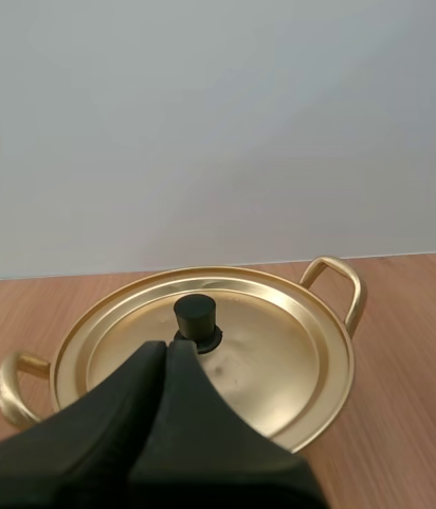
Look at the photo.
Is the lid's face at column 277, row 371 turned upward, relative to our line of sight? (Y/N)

Y

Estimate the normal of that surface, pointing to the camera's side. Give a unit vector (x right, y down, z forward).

(-0.05, -0.88, -0.47)

